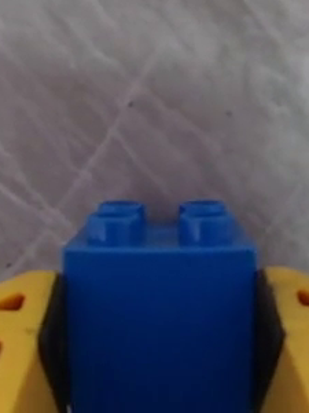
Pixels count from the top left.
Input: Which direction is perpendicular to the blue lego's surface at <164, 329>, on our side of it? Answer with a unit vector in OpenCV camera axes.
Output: [-0.03, 0.09, -1.00]
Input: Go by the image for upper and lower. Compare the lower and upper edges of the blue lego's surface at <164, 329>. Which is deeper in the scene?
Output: lower
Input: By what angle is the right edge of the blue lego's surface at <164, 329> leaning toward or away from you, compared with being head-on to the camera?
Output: toward by 1 degree
